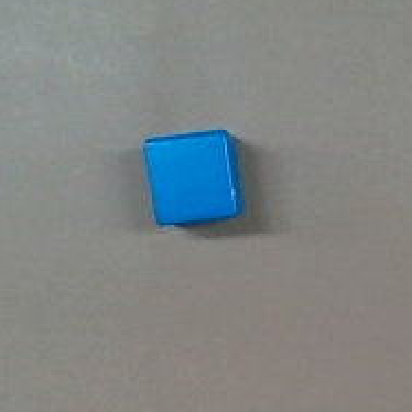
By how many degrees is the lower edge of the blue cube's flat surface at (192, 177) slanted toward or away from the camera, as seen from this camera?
Away from the camera by 1 deg.

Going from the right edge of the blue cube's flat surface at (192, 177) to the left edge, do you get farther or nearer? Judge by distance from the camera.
Farther.

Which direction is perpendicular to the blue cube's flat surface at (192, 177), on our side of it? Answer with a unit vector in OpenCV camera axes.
x=-0.18, y=0.05, z=-0.98

